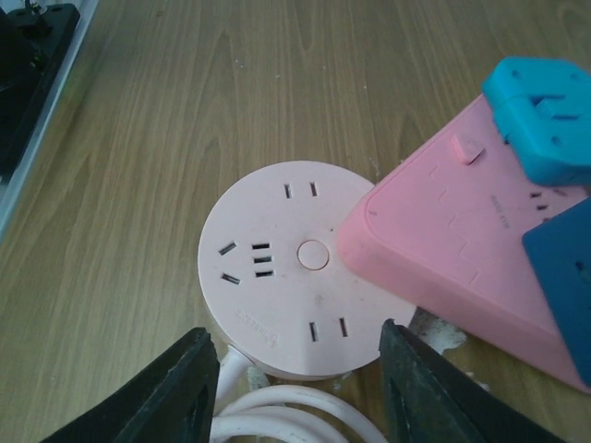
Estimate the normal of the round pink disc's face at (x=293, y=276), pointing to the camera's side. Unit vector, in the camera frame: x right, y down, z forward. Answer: x=0.11, y=-0.43, z=-0.89
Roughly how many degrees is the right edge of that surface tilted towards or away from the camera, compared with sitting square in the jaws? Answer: 7° away
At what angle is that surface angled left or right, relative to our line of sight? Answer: 7° right
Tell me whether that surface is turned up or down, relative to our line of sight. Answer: up
